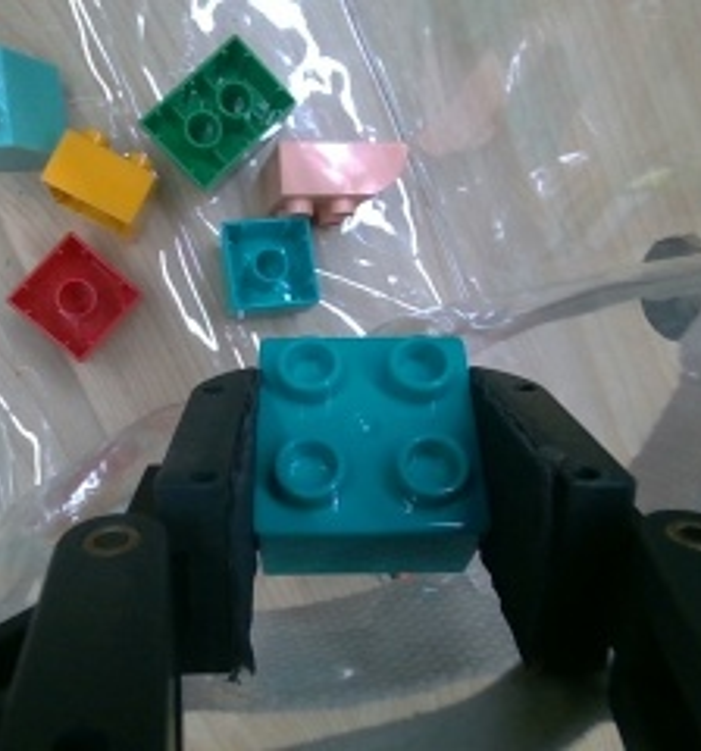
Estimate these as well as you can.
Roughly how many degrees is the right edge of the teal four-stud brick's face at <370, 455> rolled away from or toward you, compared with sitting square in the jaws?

Toward me by 2°

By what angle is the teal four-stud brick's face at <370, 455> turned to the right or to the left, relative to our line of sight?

To the right by 3°

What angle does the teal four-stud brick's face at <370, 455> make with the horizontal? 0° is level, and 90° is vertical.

35°

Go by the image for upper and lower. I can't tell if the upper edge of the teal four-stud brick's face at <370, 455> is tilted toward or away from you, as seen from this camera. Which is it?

Away from me

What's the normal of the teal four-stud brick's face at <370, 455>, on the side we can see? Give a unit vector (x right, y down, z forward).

(0.02, -0.50, -0.86)

